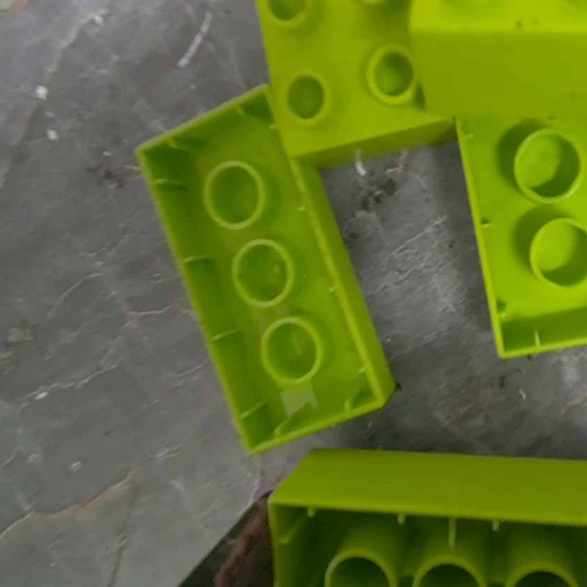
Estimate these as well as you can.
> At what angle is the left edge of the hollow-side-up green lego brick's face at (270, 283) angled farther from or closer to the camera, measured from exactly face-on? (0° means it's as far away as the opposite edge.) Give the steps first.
Normal (right, down, forward): x=-0.41, y=0.14, z=-0.90
Result: farther by 27 degrees
